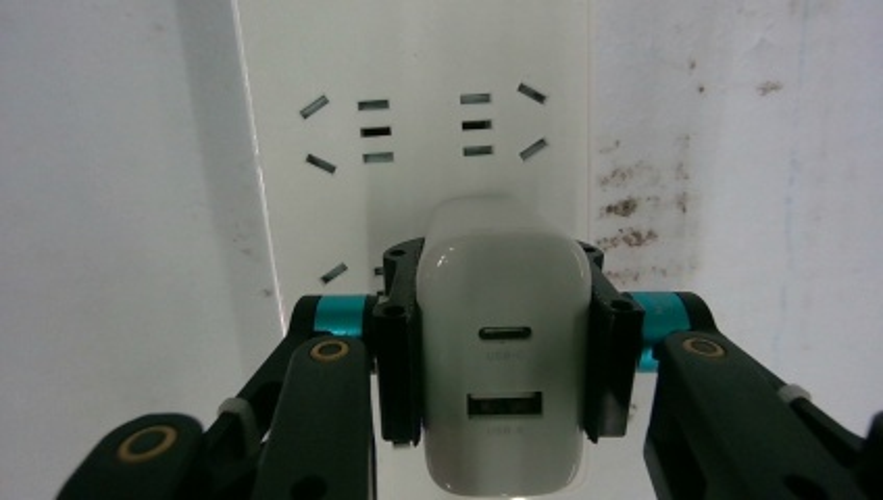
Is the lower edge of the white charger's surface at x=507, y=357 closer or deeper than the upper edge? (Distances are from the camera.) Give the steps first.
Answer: Normal (right, down, forward): [0.04, 0.18, -0.98]
Result: Deeper.
